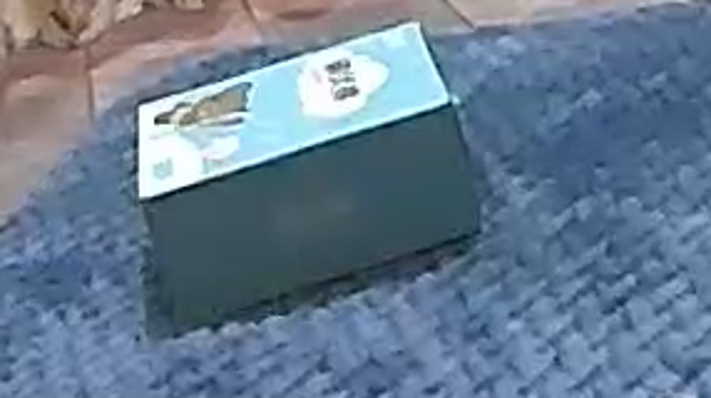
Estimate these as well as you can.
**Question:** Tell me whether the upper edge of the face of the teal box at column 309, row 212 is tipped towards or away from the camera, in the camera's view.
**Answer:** towards the camera

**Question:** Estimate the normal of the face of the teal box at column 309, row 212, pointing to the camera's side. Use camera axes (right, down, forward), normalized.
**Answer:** (0.11, 0.39, -0.92)

